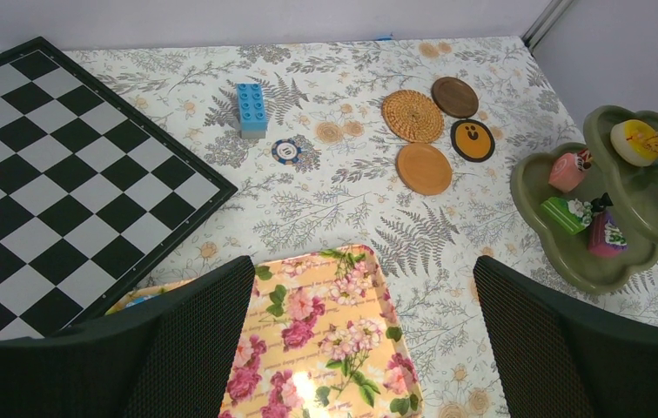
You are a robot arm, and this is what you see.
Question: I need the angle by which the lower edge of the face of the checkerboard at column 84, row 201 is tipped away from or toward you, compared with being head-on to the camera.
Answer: 28 degrees toward

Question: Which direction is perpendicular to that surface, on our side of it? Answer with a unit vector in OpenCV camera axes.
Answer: [0.19, -0.43, -0.88]

